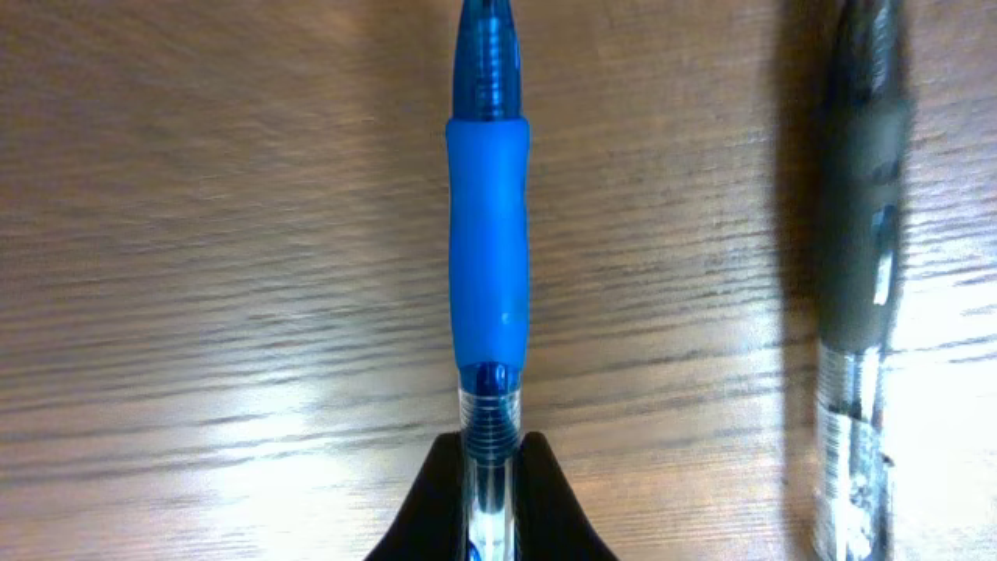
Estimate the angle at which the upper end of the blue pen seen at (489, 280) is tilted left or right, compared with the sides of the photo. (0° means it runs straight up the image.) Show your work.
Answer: Ends: upper (487, 0); lower (490, 560)
Result: 0 degrees
